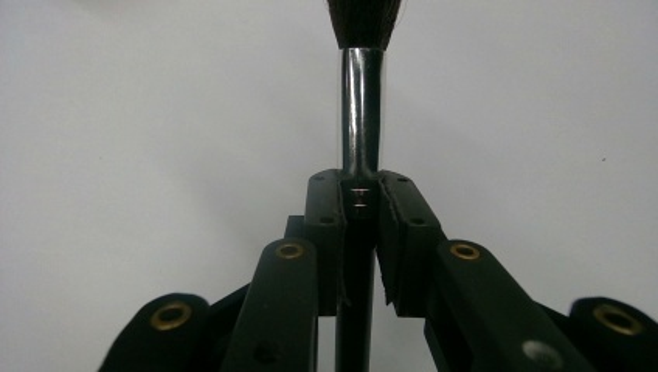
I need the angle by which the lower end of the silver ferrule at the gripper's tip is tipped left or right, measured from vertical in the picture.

left by 1 degree

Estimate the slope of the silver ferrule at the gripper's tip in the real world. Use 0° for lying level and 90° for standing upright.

35 degrees

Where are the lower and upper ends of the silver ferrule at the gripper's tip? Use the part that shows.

360,177 and 362,48

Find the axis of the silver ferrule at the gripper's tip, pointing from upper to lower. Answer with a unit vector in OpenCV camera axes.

(0.01, 0.98, 0.22)

